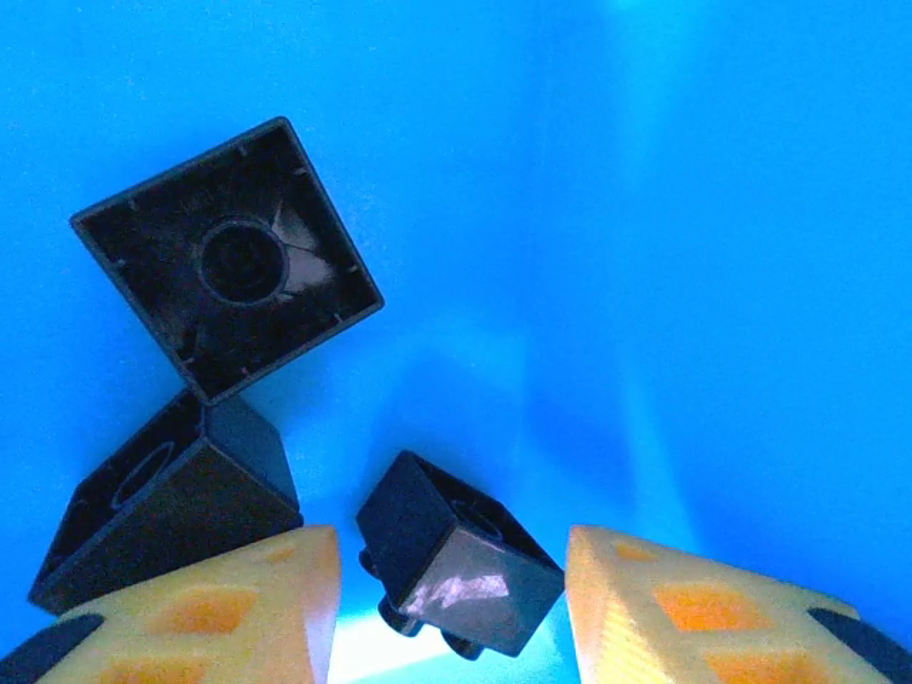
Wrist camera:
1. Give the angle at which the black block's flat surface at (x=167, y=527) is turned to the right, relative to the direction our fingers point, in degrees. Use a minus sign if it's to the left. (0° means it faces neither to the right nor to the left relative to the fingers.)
22
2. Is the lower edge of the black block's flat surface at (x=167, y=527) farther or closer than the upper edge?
Farther.
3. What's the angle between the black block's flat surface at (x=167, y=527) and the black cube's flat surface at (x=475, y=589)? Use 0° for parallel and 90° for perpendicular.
2°.
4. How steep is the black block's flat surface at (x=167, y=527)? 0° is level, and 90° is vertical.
1°.
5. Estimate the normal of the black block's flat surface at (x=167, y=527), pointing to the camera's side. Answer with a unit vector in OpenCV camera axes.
x=0.39, y=0.24, z=-0.89
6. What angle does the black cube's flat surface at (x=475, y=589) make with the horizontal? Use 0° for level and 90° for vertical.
2°.
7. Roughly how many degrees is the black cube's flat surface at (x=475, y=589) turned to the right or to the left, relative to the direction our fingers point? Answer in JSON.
{"direction": "right", "degrees": 20}
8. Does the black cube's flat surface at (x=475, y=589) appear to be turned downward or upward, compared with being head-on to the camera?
Down.
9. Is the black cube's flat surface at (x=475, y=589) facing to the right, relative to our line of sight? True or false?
True.
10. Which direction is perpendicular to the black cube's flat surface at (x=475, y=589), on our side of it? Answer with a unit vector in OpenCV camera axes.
x=0.36, y=0.23, z=-0.91
